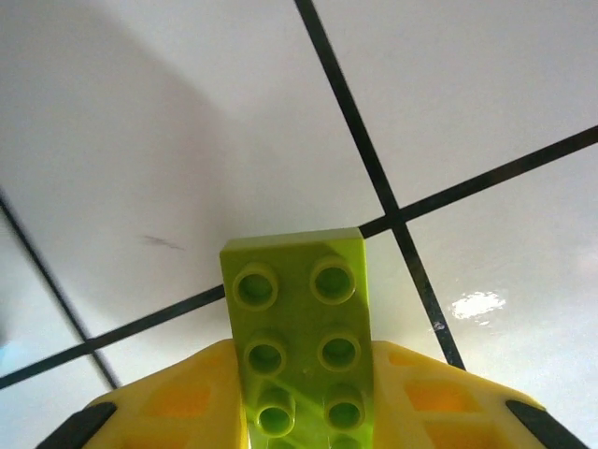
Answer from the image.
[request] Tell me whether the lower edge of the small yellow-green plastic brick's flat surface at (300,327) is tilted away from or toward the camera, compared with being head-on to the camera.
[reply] away
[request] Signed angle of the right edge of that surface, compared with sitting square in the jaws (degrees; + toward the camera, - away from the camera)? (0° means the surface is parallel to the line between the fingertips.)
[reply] 3
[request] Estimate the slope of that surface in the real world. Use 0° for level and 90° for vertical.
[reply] 2 degrees
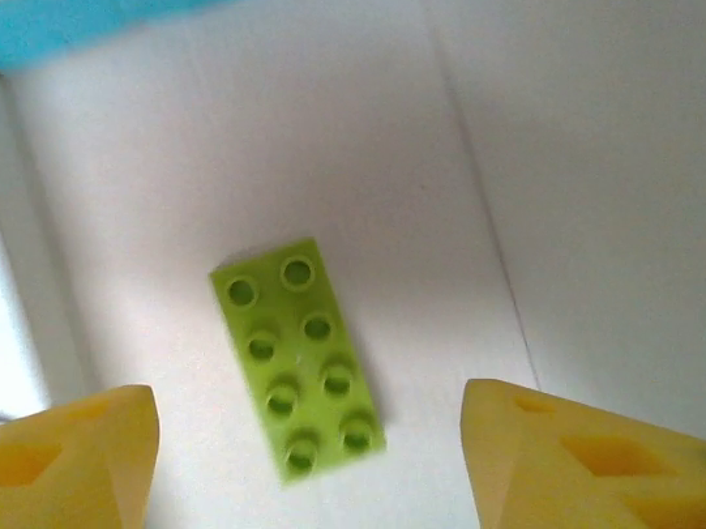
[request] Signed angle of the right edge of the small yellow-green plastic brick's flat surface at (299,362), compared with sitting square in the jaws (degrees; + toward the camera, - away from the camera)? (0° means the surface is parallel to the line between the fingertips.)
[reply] -6
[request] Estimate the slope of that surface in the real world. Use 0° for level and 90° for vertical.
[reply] 4 degrees
